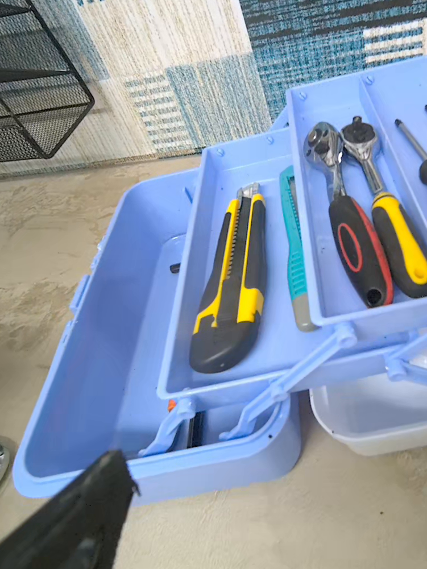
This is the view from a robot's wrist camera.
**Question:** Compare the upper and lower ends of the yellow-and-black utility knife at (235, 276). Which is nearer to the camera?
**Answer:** lower

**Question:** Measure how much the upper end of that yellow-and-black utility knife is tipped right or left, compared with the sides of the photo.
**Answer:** 10 degrees right

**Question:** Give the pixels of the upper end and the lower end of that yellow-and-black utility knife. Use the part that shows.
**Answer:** (252, 182) and (217, 375)

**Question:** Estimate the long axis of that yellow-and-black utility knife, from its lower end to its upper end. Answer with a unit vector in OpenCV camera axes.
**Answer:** x=0.17, y=-0.74, z=0.65

